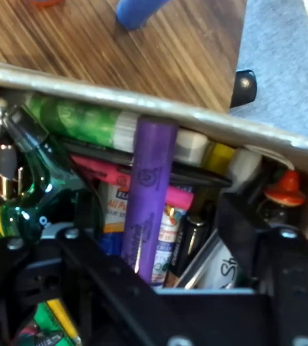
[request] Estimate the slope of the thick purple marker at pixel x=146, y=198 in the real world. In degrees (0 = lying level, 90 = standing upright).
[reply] 2 degrees
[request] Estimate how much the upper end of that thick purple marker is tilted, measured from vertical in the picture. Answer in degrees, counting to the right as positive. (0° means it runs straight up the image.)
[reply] 9
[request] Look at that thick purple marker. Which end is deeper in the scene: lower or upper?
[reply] lower
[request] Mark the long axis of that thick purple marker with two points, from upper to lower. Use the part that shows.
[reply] x=160, y=117 and x=133, y=280
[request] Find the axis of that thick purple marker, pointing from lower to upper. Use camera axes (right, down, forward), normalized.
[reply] x=0.15, y=-0.94, z=-0.30
